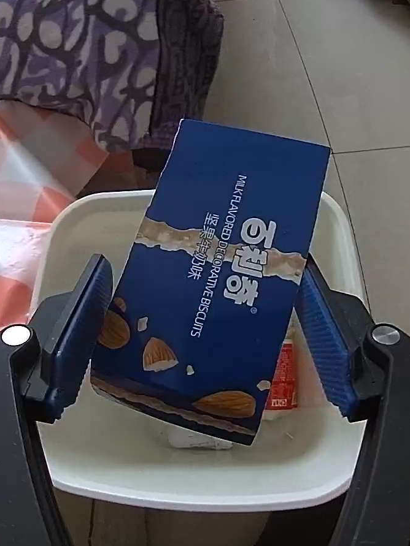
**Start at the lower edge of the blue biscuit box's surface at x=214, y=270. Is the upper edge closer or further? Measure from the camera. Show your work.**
Normal (right, down, forward): (-0.14, -0.19, -0.97)
Result: Further.

